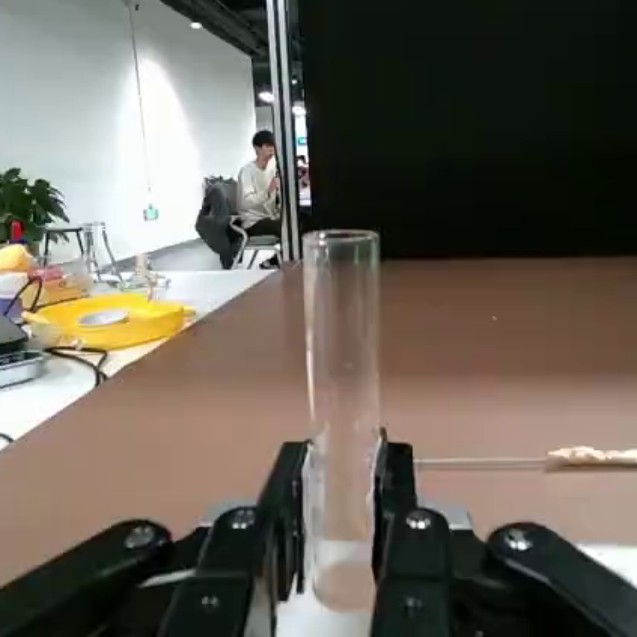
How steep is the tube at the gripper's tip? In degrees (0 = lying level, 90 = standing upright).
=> 85 degrees
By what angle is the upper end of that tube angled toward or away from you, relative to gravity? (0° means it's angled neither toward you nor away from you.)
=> away from me by 2 degrees
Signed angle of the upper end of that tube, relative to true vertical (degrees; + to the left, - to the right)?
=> -4
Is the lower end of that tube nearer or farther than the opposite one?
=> farther
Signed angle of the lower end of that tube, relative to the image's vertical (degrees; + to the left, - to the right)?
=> 1
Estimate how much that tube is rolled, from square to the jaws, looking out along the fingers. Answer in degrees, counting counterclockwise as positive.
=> -2
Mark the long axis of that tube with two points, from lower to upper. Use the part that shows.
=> [338, 611] and [347, 230]
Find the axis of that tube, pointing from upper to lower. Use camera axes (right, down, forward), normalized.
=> x=-0.01, y=0.98, z=0.20
